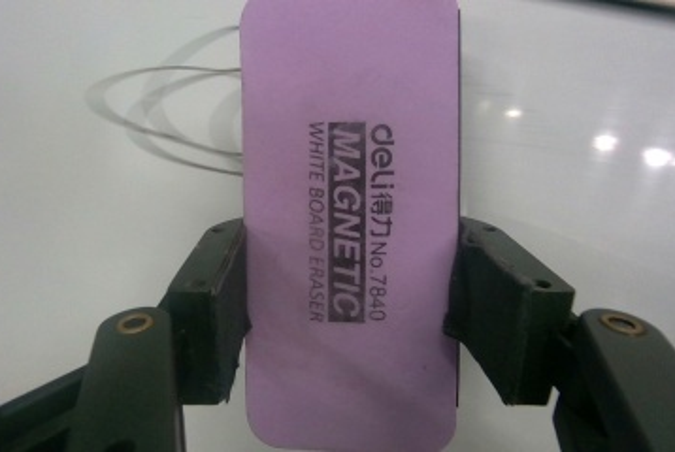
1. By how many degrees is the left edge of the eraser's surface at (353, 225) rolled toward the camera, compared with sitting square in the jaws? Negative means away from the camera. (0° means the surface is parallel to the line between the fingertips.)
-7
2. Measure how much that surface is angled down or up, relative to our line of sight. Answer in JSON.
{"direction": "down", "degrees": 8}
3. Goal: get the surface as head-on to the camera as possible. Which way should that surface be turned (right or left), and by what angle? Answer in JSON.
{"turn": "right", "degrees": 1}
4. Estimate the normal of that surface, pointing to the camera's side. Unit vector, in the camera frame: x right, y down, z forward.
x=-0.05, y=0.13, z=-0.99
